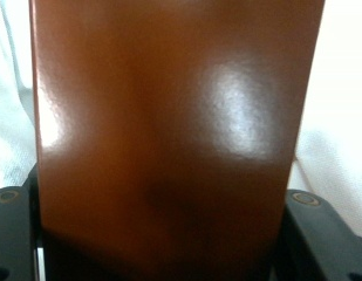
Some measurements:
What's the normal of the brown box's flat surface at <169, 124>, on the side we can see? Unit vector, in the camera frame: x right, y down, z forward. [0.19, 0.23, -0.95]
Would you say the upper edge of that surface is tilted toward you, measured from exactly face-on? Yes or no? Yes
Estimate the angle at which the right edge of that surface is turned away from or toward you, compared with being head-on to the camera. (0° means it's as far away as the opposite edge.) 9° away from me
